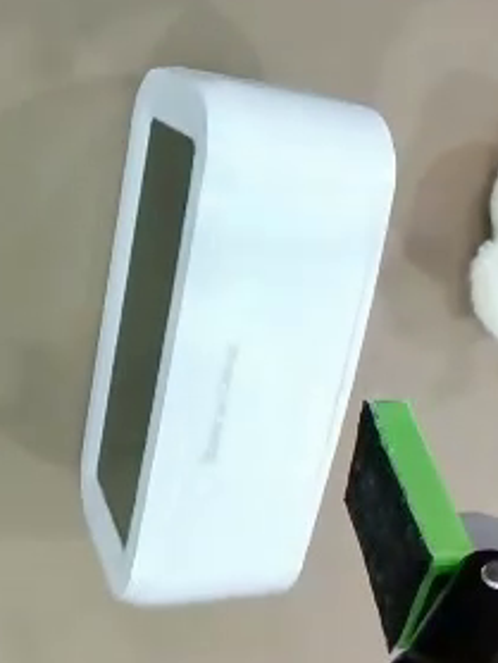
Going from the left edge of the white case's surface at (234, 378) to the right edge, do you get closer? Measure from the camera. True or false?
false
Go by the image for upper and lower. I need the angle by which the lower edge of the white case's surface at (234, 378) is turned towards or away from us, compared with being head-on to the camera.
23 deg away
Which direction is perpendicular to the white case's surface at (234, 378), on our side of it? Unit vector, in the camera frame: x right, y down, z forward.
[0.29, 0.32, -0.90]
